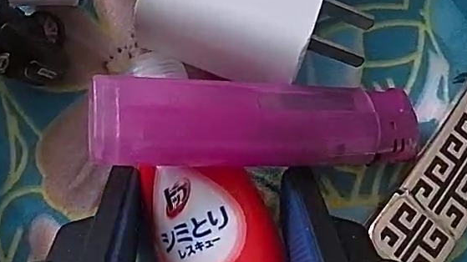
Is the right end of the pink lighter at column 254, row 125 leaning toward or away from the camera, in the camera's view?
Away.

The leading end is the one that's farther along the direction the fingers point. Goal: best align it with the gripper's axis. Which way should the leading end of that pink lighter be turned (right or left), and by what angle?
Turn it left by 75°.

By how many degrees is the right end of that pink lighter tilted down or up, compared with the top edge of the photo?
Down by 2°.

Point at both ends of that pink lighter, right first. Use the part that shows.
column 420, row 127 and column 87, row 118

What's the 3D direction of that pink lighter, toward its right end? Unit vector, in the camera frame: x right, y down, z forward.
[0.94, 0.03, 0.35]

